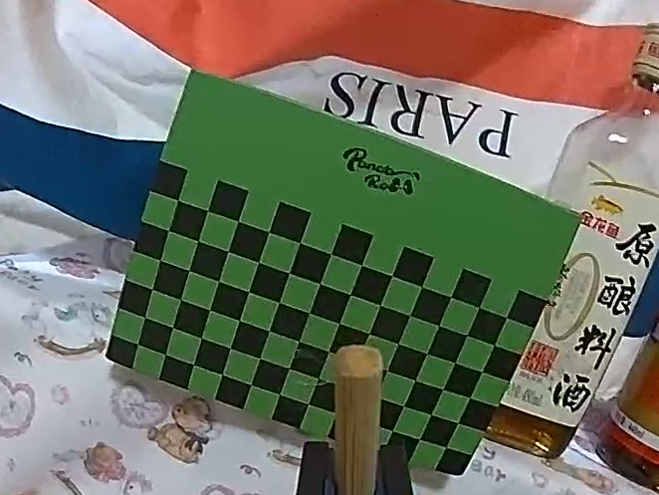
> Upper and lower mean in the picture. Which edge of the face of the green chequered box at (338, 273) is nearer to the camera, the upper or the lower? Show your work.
Normal (right, down, forward): [-0.01, 0.19, -0.98]
Result: the upper edge
